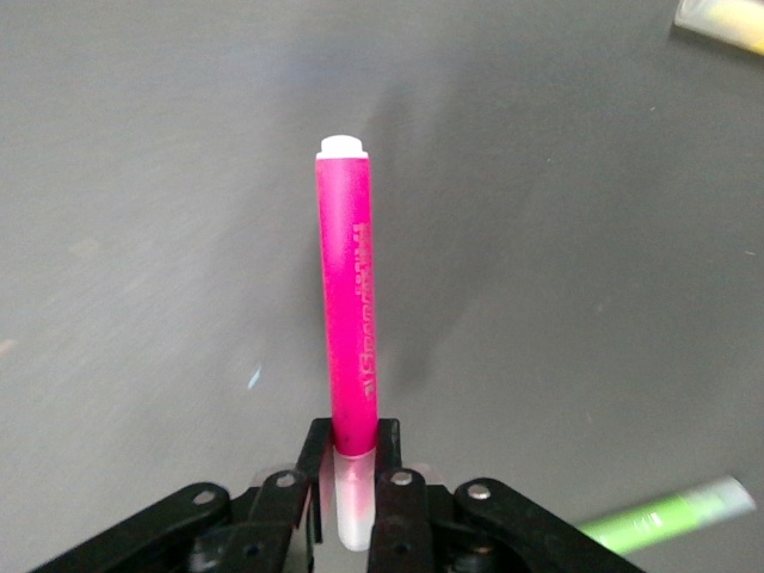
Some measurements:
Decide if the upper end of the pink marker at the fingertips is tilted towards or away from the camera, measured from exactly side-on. Towards
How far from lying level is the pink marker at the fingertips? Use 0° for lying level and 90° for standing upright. 2°
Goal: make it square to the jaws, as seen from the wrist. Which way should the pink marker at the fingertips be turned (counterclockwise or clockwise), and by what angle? 0°
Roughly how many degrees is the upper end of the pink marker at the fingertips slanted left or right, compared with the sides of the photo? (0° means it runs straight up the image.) 2° left
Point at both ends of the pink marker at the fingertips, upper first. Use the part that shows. (342, 135) and (360, 549)
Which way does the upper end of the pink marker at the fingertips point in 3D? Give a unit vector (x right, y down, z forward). [-0.02, -0.97, -0.24]
